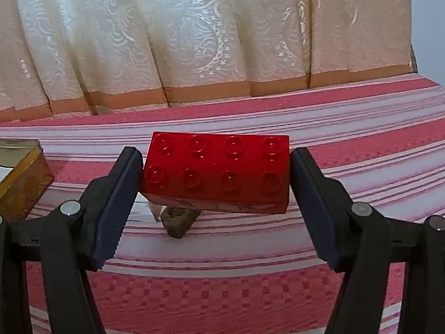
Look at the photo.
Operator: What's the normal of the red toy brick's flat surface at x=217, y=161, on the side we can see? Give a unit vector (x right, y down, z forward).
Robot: x=-0.06, y=-0.35, z=-0.94
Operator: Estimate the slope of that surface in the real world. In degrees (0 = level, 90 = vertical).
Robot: 35 deg
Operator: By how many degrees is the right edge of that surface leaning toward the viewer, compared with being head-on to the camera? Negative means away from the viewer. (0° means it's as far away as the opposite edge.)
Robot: 4
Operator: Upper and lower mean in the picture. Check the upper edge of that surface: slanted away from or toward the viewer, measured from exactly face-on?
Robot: away from the viewer
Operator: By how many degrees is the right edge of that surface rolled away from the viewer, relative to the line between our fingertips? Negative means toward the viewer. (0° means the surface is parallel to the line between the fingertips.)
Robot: -5
